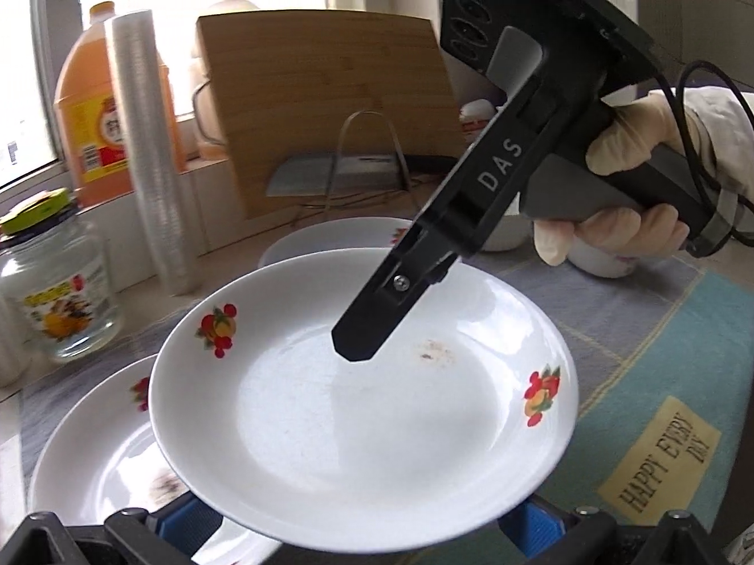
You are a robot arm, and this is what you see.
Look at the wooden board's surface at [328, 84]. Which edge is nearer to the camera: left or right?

The left edge.

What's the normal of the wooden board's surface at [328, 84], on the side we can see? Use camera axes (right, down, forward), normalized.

x=0.60, y=0.04, z=-0.80

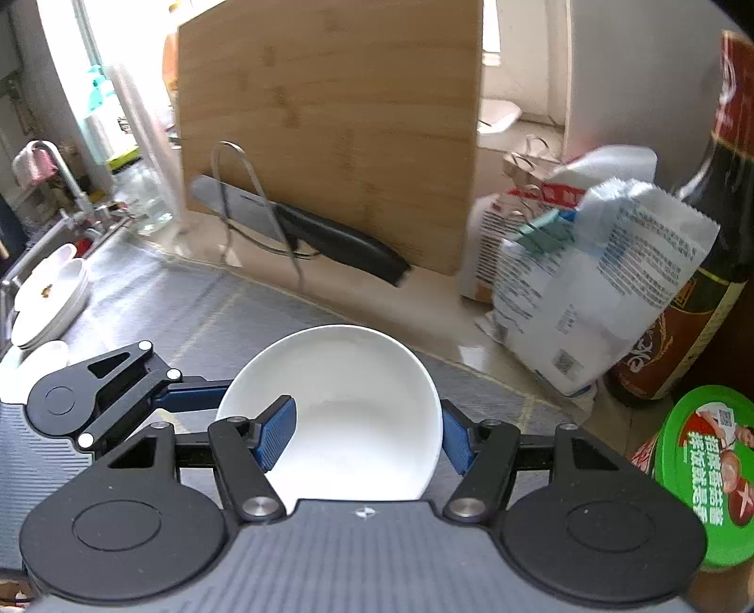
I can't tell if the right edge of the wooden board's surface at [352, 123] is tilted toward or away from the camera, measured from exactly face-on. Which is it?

Toward the camera.

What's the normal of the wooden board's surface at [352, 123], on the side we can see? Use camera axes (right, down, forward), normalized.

x=-0.53, y=0.42, z=-0.74

